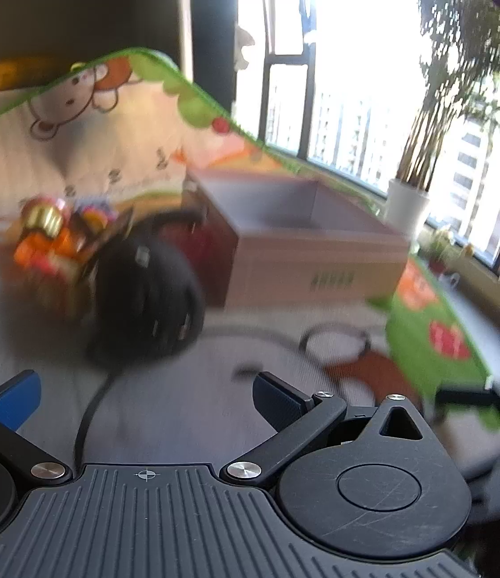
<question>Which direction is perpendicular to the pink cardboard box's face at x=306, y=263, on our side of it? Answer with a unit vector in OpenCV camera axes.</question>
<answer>x=0.34, y=0.55, z=-0.76</answer>
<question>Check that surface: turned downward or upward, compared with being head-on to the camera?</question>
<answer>Down</answer>
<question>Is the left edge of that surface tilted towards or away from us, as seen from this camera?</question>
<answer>Towards</answer>
